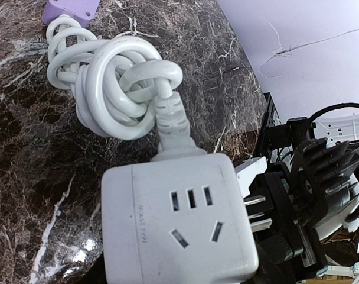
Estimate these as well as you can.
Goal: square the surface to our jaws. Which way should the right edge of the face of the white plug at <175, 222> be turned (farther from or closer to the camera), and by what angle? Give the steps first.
Normal (right, down, forward): [0.00, -0.57, -0.82]
Line between the fingertips: [1.00, -0.02, -0.04]
Result: turn it closer to the camera by 3°
